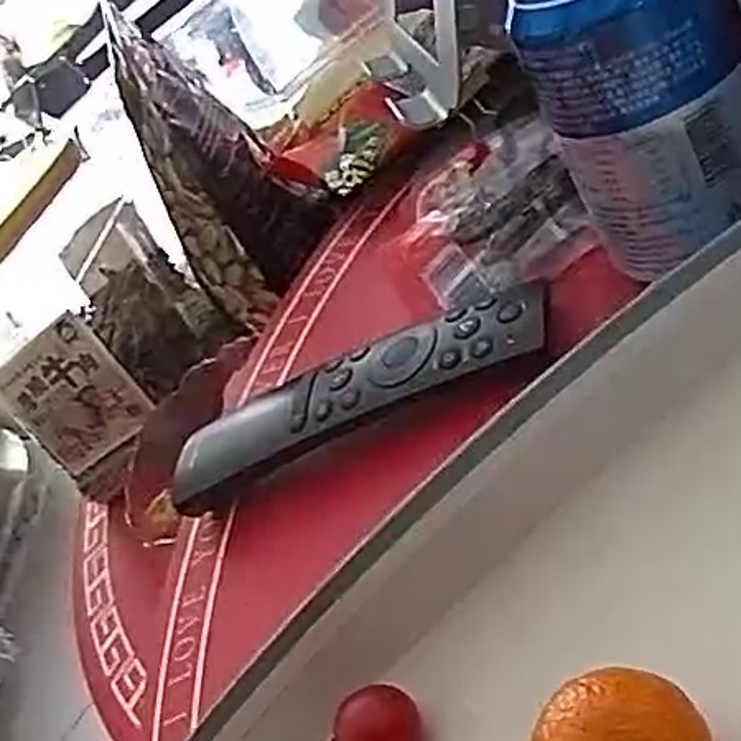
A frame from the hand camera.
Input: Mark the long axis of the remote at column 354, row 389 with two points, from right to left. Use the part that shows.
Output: column 550, row 302 and column 167, row 489
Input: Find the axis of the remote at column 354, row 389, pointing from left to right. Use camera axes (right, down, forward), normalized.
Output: (0.84, -0.35, -0.41)
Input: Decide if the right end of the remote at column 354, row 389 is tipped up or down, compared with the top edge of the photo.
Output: Up.
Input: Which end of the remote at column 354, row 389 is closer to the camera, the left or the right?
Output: Right.
